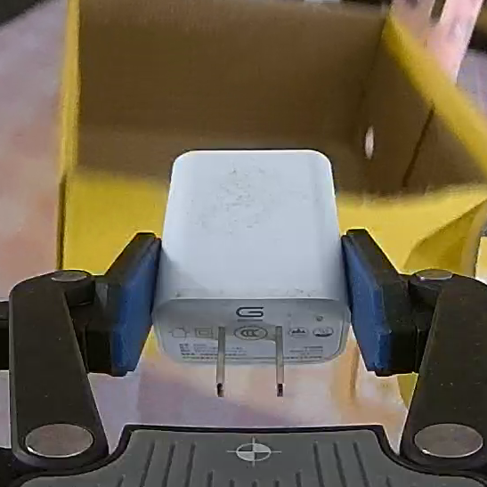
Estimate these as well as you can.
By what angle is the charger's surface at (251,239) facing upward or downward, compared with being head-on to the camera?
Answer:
upward by 36 deg
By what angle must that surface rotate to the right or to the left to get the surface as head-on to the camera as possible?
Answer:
turn it to the right by 2 deg
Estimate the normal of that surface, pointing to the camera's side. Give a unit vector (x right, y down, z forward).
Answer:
(-0.04, -0.59, -0.81)
